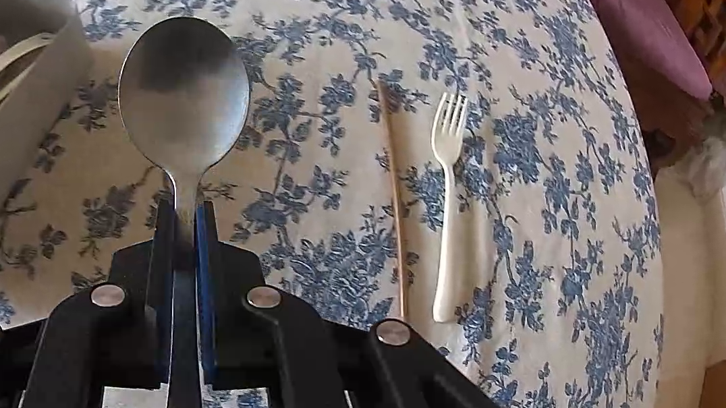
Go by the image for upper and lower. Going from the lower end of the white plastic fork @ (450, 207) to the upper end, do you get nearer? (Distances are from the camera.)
no

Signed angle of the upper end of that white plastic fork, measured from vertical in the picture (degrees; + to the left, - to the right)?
0

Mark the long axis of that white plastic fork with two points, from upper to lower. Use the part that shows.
(443, 92) and (443, 322)

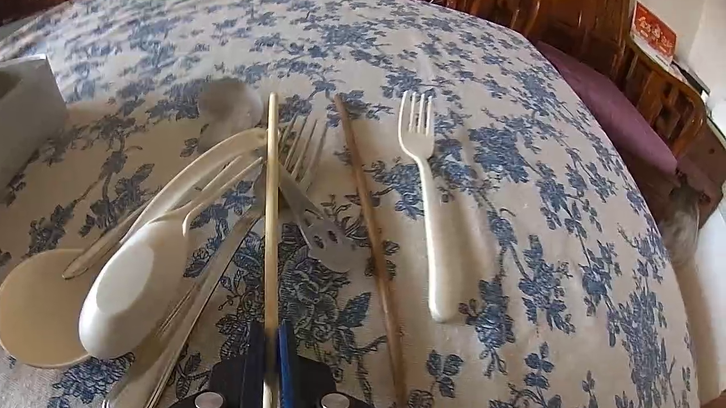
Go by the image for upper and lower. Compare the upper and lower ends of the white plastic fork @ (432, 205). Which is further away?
upper

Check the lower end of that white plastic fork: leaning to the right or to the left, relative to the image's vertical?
right

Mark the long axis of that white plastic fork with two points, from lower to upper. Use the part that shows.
(448, 321) and (404, 91)

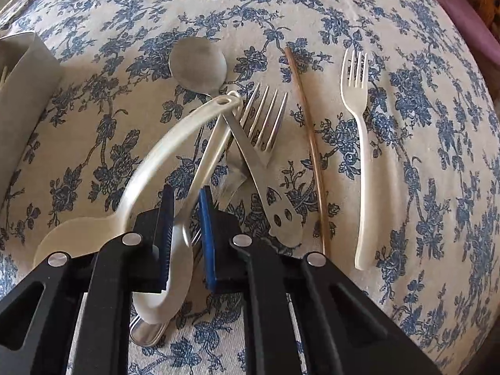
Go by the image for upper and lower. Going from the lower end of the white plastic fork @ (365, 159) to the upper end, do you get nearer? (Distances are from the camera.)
no

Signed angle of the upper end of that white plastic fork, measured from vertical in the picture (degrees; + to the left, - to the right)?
5

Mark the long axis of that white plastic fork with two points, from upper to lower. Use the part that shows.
(343, 49) and (363, 270)

